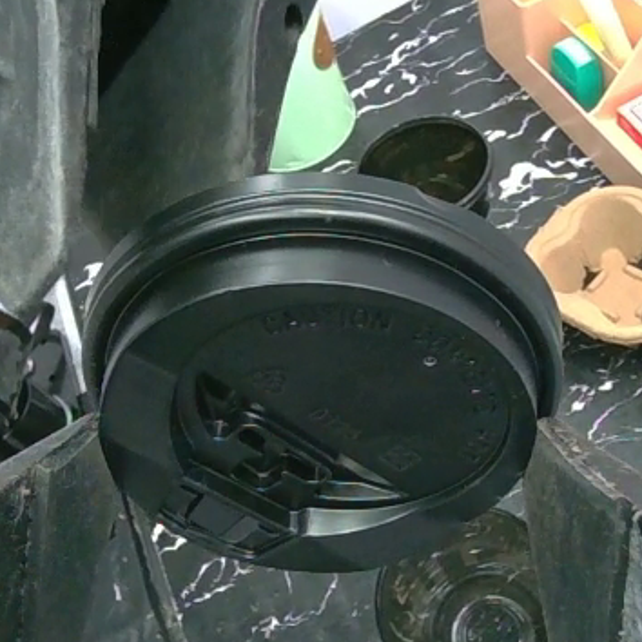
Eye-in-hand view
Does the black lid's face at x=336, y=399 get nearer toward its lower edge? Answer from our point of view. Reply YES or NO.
NO
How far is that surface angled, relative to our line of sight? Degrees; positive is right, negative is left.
-1
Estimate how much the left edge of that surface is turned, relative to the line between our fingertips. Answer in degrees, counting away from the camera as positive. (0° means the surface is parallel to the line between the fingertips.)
0
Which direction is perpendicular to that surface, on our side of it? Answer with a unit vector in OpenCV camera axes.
(-0.03, 0.67, -0.74)
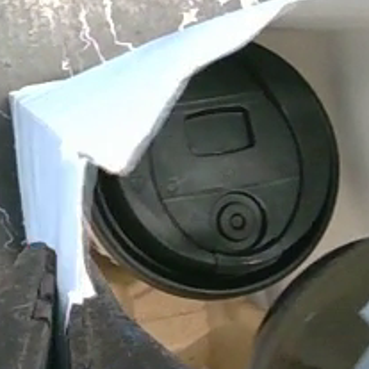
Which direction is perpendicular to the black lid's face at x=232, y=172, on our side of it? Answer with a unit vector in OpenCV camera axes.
(0.26, -0.07, -0.96)
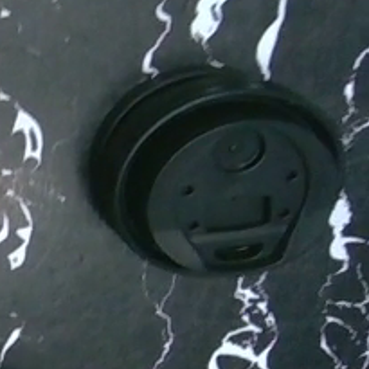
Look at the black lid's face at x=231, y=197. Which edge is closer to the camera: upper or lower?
The upper edge.
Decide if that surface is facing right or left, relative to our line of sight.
Right.
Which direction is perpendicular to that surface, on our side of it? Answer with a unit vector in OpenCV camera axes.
(0.40, 0.38, -0.83)
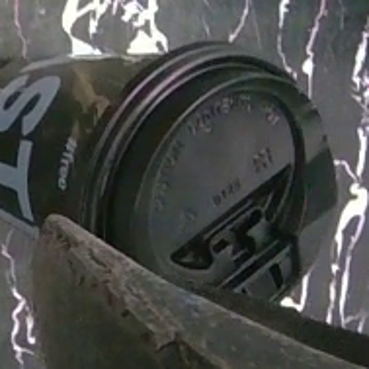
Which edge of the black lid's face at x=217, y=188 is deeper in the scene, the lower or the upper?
The lower edge.
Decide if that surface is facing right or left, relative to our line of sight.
Right.
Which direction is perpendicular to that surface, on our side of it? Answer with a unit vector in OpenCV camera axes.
(0.71, 0.23, -0.67)
